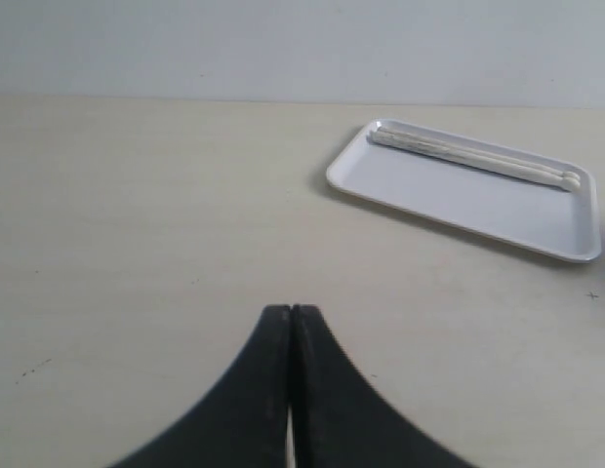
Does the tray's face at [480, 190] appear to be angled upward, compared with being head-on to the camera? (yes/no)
Yes
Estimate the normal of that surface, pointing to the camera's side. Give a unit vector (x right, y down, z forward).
(0.08, -0.78, -0.62)
